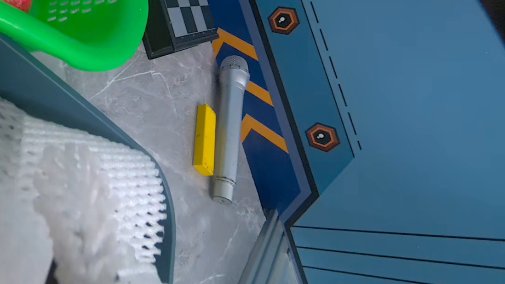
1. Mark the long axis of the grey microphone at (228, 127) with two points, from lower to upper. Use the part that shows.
(222, 203) and (235, 55)
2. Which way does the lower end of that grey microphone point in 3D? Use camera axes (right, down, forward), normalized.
[-0.08, 0.88, -0.47]
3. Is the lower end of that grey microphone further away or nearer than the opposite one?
nearer
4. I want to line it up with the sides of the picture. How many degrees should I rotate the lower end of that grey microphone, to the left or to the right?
turn it right by 5 deg
